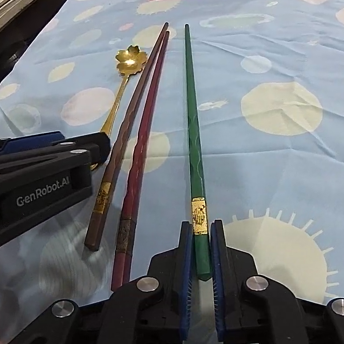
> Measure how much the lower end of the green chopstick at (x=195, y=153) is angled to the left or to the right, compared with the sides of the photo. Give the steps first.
Ends: lower (x=204, y=281); upper (x=186, y=25)
Result: 4 deg to the right
